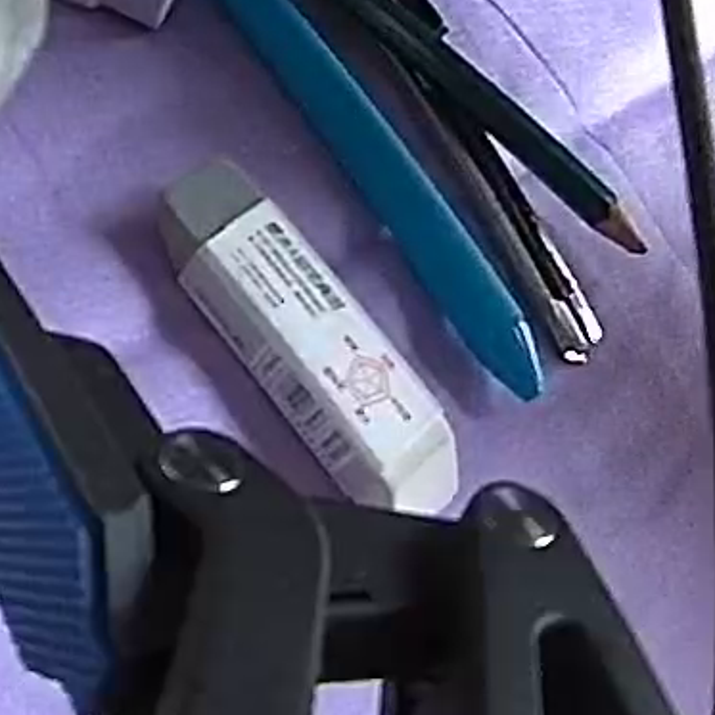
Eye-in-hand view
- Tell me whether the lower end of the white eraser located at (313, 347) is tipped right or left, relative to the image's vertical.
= Right.
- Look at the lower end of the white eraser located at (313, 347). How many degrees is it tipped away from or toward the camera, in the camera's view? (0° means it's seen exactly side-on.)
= Toward by 5 deg.
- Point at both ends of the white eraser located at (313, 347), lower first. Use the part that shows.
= (437, 515) and (179, 180)
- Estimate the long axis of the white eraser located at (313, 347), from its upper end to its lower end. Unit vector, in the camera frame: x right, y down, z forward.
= [0.65, 0.76, -0.05]
